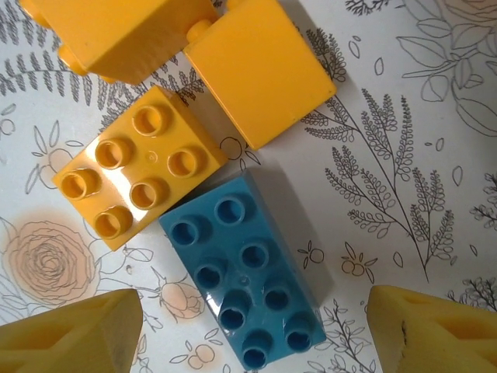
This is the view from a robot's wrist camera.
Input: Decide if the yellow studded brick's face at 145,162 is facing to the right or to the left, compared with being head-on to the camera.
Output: Left
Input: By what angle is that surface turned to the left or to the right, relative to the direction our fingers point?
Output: Left by 4 deg
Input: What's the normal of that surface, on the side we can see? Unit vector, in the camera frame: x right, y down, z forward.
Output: x=-0.08, y=0.19, z=-0.98
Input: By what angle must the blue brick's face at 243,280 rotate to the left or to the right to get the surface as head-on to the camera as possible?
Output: Turn it right by 5 deg
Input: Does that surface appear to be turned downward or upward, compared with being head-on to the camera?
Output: Down
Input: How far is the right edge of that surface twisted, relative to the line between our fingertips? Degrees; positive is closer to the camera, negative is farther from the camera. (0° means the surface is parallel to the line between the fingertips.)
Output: 4
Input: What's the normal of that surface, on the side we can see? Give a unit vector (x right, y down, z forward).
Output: x=-0.07, y=0.16, z=-0.99
